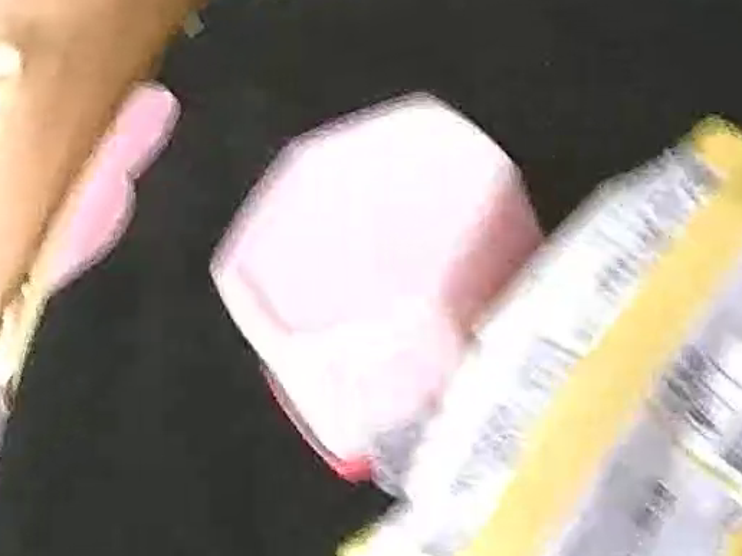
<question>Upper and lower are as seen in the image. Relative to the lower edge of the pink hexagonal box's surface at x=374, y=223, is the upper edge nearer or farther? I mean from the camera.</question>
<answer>Farther.</answer>
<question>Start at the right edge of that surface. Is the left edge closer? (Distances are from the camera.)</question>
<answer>No.</answer>
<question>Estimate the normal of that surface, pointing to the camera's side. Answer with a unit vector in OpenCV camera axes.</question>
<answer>x=-0.39, y=-0.61, z=-0.68</answer>
